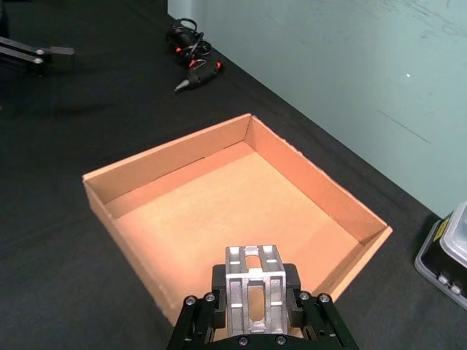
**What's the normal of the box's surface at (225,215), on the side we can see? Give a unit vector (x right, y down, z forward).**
[0.21, -0.66, -0.72]

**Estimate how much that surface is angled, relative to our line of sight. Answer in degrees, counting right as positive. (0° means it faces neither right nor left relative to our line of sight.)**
13

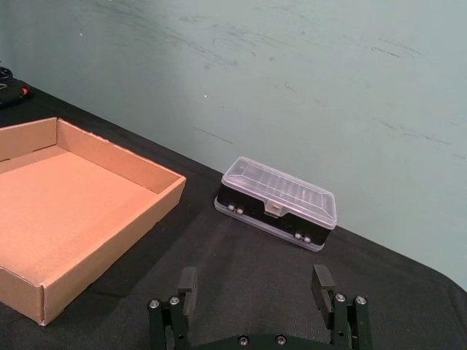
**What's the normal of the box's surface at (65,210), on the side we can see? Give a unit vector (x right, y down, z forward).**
[0.31, -0.83, -0.46]

